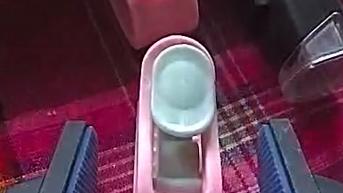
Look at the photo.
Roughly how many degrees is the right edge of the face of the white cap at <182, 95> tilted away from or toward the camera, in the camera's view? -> Away from the camera by 4 degrees.
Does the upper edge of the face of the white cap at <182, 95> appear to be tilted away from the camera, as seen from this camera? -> Yep.
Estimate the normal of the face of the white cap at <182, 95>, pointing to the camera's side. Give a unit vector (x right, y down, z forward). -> x=0.05, y=-0.46, z=-0.89
